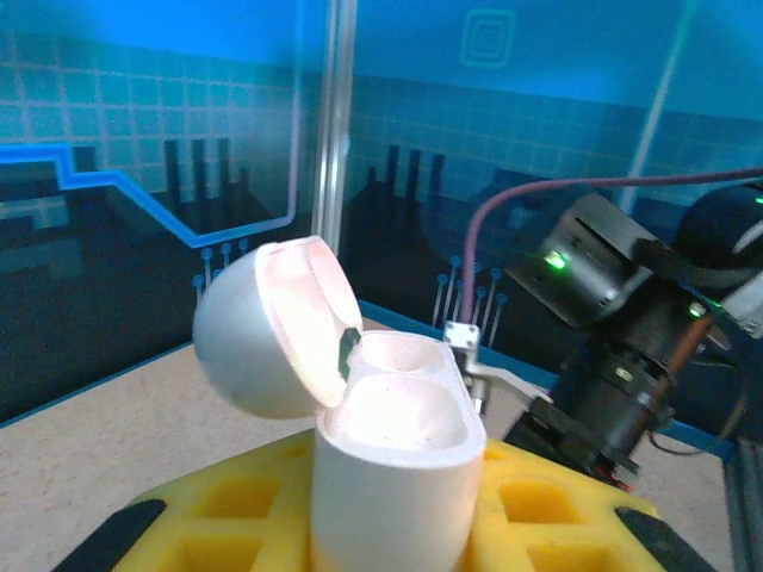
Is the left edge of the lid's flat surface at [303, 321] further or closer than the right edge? closer
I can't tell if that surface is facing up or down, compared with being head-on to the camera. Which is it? up
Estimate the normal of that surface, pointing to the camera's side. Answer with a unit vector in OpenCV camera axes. (0.80, -0.51, -0.33)
